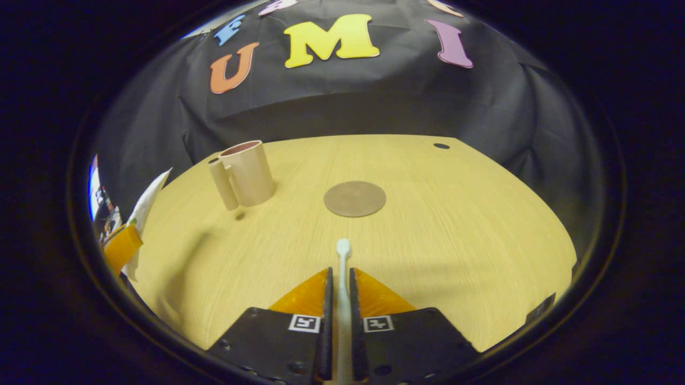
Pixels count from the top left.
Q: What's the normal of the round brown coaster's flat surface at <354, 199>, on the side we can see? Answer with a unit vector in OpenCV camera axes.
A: [-0.07, -0.82, -0.57]
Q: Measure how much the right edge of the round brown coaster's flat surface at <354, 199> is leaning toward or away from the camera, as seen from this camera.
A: Toward the camera by 3 deg
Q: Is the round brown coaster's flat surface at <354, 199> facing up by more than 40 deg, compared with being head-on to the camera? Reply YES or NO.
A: YES
